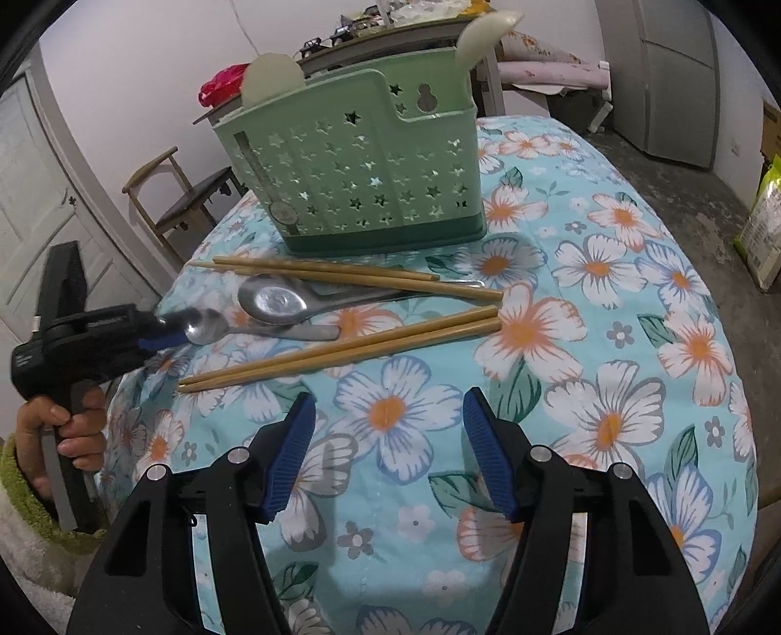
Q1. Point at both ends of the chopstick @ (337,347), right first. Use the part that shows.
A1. (498,309) and (178,382)

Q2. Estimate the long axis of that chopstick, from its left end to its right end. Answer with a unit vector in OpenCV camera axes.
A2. [0.97, -0.23, -0.11]

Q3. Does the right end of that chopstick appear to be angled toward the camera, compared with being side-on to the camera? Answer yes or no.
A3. Yes.

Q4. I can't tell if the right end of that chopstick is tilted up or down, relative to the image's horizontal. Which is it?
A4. Up.

